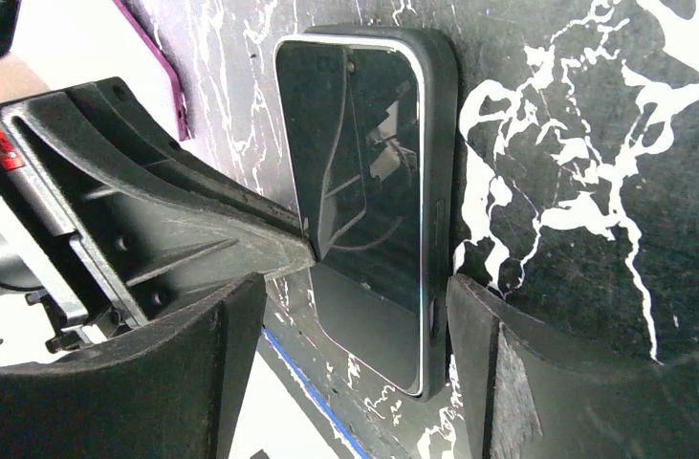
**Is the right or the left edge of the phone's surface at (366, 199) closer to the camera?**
Right.

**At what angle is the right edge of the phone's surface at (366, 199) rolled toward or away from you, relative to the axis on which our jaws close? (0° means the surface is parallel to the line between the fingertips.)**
Toward by 48°.

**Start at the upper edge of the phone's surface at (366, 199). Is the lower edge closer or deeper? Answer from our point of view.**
Deeper.

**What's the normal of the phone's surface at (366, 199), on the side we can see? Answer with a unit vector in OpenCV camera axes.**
(-0.77, 0.36, -0.53)

